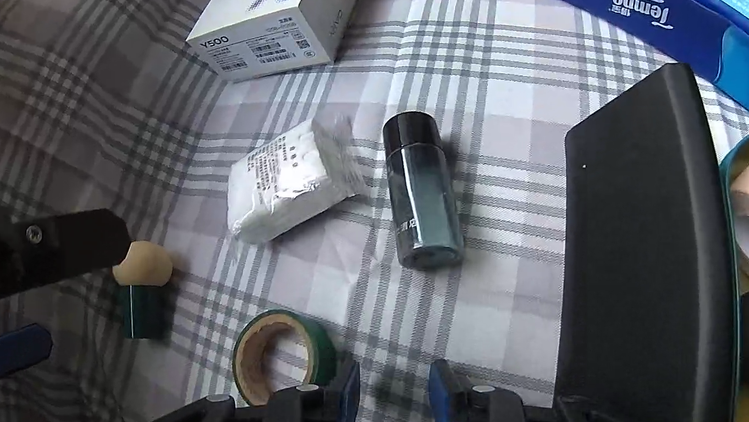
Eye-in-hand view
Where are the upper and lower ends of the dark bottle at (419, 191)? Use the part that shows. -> (404, 111) and (433, 270)
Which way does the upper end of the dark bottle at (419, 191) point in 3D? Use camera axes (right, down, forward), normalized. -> x=-0.12, y=-0.90, z=0.42
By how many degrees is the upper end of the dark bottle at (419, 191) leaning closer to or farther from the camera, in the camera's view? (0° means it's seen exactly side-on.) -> farther by 28°
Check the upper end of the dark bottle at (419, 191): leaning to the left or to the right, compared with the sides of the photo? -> left
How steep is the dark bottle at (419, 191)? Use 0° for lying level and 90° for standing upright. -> 2°
